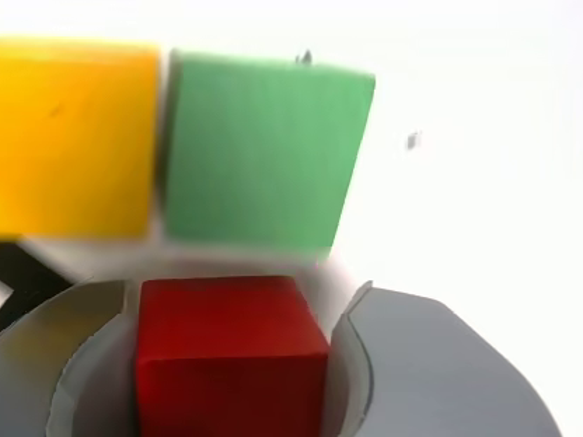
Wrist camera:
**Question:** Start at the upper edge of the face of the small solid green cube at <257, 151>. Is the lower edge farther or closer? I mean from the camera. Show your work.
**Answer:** Normal (right, down, forward): [0.24, 0.30, -0.92]
Result: farther

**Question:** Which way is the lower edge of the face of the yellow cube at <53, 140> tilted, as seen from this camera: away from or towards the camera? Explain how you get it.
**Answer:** Normal (right, down, forward): [0.29, 0.29, -0.91]
Result: away

